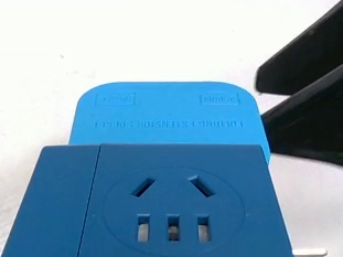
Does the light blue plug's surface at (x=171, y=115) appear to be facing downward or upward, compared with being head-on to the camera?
Up
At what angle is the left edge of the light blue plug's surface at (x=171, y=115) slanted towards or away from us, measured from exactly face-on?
0°
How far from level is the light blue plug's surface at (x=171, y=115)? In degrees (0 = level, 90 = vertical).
32°
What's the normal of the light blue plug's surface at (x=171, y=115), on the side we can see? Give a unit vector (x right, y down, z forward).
(0.00, -0.81, -0.59)
